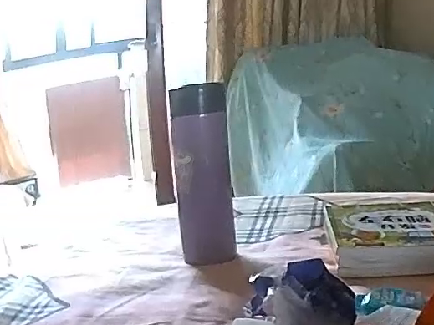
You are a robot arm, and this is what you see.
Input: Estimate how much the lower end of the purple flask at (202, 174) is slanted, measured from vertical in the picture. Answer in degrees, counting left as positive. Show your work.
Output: Ends: lower (210, 264); upper (197, 83)
Result: -4
